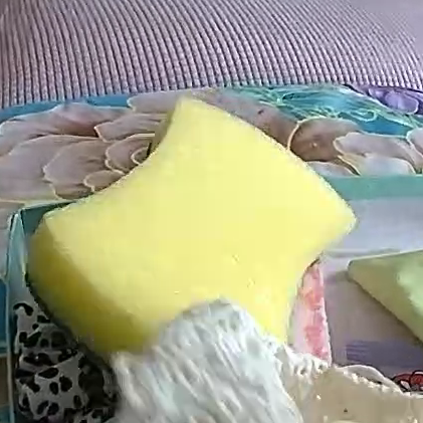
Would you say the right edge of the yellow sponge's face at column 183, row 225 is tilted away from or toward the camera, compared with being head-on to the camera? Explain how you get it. Normal (right, down, forward): x=0.26, y=-0.65, z=-0.71
Result: Away from the camera.
